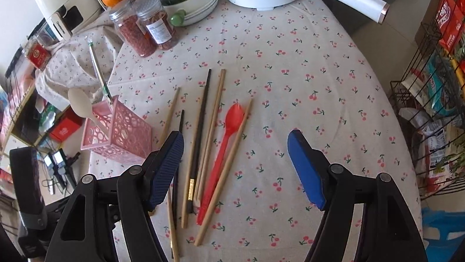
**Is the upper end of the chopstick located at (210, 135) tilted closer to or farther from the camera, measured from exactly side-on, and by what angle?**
18° farther.

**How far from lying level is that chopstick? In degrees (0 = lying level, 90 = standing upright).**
0°.

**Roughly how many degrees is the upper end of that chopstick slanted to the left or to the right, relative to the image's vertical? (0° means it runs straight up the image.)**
12° right.

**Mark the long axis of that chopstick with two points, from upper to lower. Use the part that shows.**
(224, 68) and (197, 201)

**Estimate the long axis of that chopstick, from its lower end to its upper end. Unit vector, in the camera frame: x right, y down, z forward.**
x=0.15, y=-0.94, z=0.31

